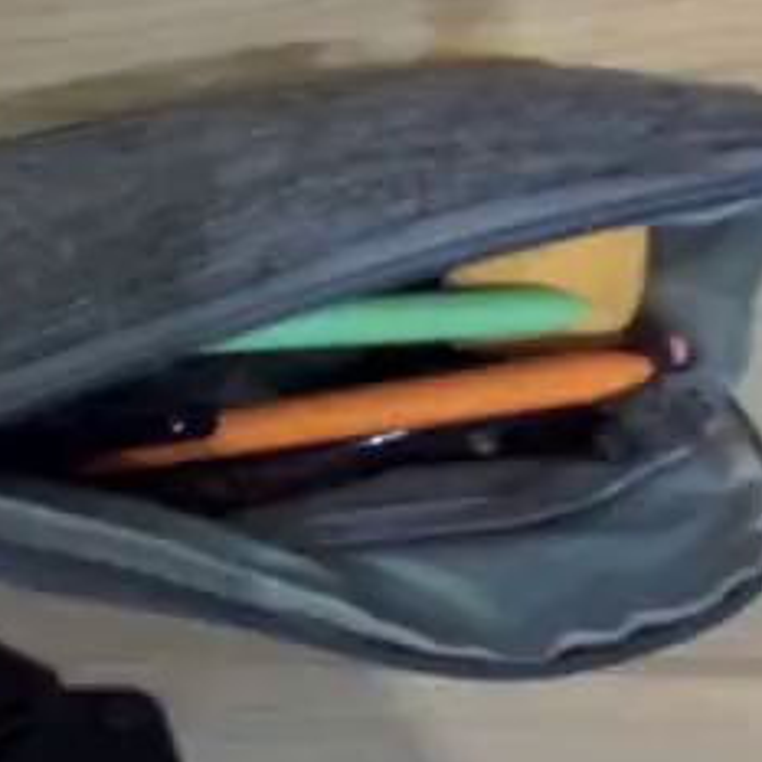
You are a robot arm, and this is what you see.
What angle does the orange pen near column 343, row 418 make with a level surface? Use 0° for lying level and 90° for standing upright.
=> 0 degrees
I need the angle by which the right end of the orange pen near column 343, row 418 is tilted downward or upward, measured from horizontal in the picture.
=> Upward by 10 degrees
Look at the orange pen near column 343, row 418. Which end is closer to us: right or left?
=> The left end
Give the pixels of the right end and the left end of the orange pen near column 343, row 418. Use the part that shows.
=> column 655, row 362 and column 82, row 465
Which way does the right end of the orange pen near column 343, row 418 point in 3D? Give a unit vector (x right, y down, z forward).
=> (0.94, -0.16, 0.31)
